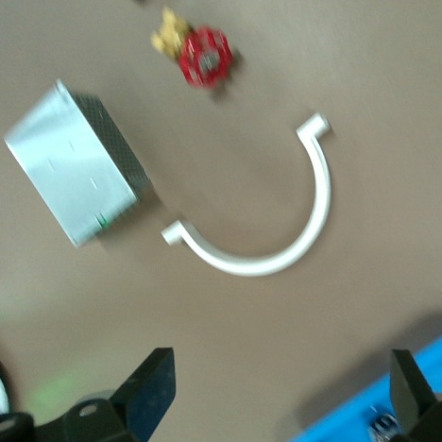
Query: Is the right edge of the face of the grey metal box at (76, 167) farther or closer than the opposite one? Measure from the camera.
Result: Closer.
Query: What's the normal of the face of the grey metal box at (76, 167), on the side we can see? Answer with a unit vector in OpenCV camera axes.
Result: x=-0.43, y=0.16, z=-0.89
